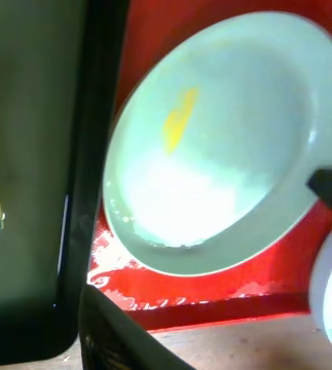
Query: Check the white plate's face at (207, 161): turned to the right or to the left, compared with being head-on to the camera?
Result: to the right
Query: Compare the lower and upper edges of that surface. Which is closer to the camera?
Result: the upper edge
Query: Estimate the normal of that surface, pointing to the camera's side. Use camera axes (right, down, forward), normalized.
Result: (0.55, 0.37, -0.74)
